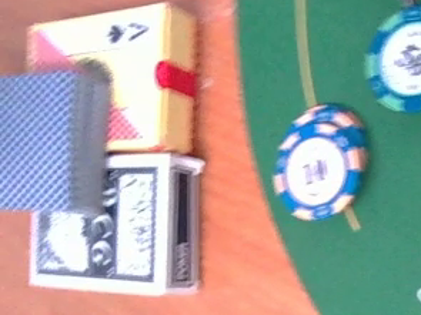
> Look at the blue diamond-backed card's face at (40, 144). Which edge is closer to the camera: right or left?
the right edge
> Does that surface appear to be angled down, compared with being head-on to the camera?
no
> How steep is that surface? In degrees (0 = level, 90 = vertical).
1°
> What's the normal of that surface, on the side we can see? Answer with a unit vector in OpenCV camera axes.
x=-0.68, y=-0.16, z=-0.72
